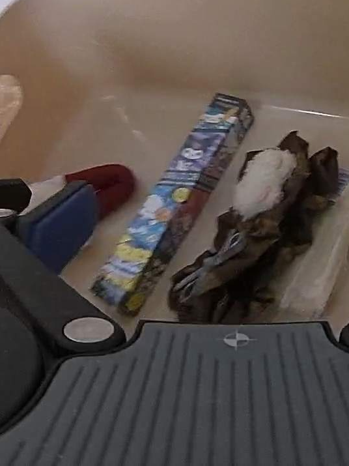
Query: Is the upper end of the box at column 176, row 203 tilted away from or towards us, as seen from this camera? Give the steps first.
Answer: Ends: upper column 241, row 98; lower column 111, row 307
Axis, lower to upper (right, down, forward): (0.51, -0.84, 0.18)
Result: Away from us.
